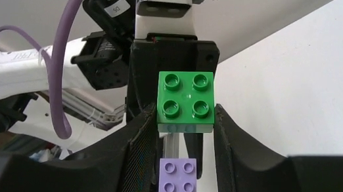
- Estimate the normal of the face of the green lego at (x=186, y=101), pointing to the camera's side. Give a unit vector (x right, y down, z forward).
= [-0.07, -0.30, -0.95]
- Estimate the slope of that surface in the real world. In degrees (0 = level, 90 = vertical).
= 43 degrees.
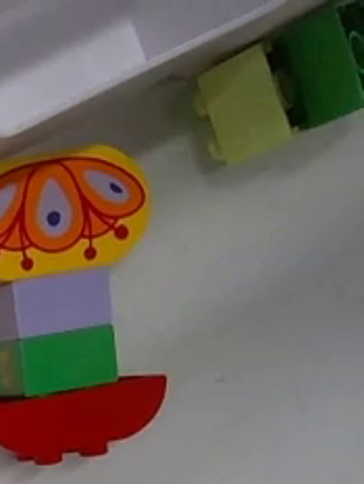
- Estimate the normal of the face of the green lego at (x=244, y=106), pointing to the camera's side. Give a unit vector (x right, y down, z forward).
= [-0.39, 0.20, -0.90]
